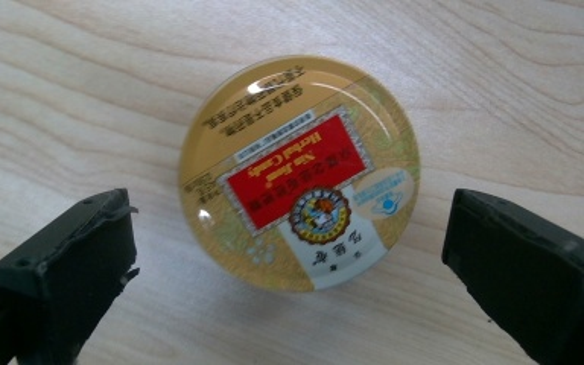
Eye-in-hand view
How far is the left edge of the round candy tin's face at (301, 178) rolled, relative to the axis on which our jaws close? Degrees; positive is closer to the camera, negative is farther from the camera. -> 2
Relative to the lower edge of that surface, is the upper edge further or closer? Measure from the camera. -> Closer
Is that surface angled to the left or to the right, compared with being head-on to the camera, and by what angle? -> 9 deg right
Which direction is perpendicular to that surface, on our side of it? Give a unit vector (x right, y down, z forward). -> (0.13, 0.23, -0.97)
